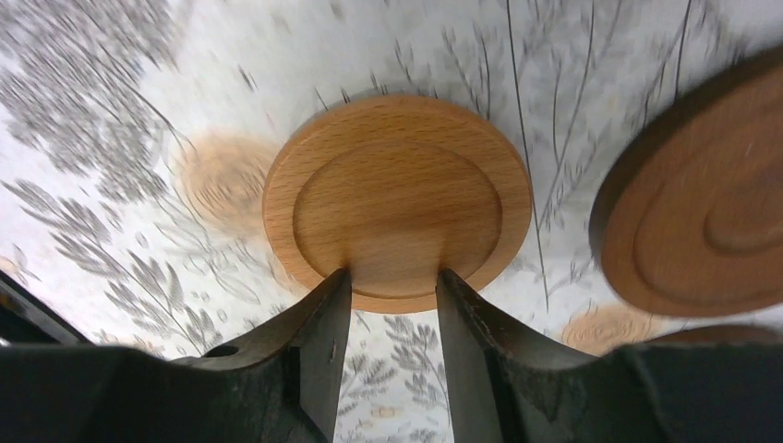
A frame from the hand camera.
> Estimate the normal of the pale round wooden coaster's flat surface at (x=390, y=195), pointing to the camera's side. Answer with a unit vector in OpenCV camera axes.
(0.01, 0.65, -0.76)
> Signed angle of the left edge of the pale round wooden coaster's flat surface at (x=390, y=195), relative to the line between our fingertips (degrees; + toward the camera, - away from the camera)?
1
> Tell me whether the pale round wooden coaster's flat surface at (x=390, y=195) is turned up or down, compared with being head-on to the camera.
down
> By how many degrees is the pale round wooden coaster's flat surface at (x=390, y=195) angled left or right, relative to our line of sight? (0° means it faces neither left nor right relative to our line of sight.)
0°
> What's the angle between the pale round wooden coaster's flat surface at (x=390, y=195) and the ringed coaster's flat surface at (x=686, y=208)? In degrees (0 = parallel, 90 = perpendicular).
5°
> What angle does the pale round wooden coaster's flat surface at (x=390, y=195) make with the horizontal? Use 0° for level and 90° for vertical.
2°
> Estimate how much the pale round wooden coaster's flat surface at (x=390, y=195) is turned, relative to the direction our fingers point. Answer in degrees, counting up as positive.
9
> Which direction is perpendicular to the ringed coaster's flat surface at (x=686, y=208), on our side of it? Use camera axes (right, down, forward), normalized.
(0.08, 0.62, -0.78)
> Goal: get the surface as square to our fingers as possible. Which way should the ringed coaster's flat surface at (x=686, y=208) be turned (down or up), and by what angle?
turn it 11° down
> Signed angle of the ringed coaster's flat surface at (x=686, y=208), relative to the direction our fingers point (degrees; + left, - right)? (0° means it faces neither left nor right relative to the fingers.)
-5
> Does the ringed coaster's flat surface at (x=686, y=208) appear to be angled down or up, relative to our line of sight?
down
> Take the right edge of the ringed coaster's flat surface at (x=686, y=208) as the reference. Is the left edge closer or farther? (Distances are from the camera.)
closer
